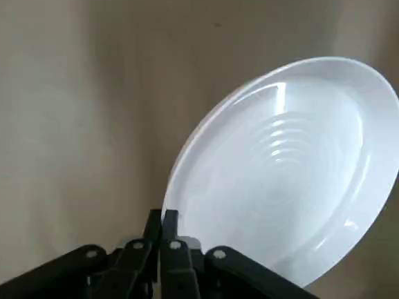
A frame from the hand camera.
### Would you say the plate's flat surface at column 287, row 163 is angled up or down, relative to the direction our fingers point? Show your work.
Normal (right, down, forward): x=0.34, y=0.35, z=-0.87
Fingers: x=-0.06, y=-0.17, z=0.98
Result: Down

